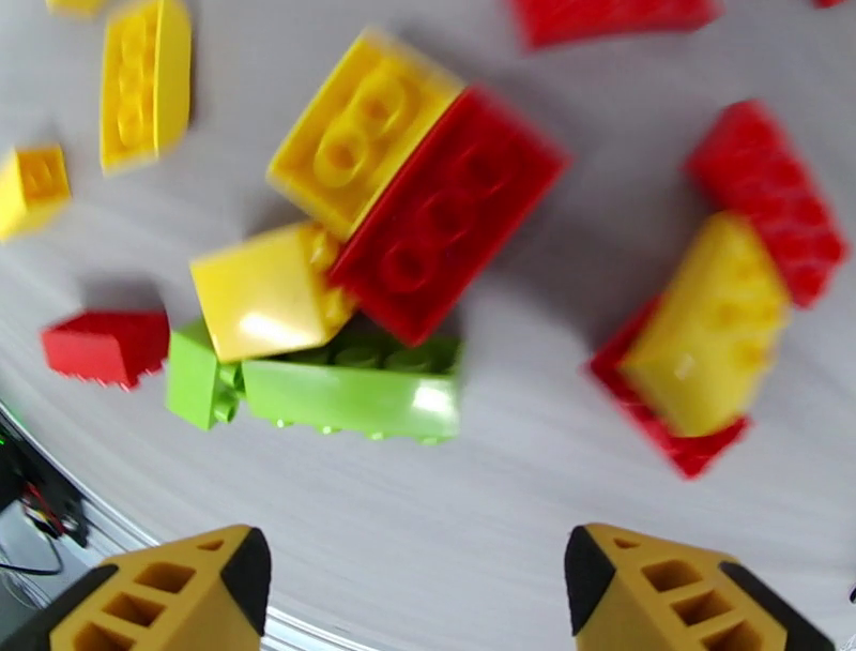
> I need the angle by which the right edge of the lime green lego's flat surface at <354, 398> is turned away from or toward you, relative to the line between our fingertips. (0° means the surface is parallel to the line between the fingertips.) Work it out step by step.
Normal (right, down, forward): x=-0.15, y=0.31, z=-0.94
Line between the fingertips: x=1.00, y=-0.01, z=0.00
Result: 9 degrees toward me
